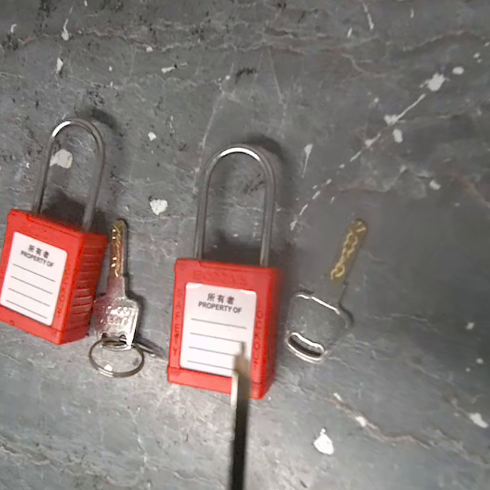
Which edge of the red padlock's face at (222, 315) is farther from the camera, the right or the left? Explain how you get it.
Normal (right, down, forward): [-0.26, -0.01, -0.97]
Result: Left

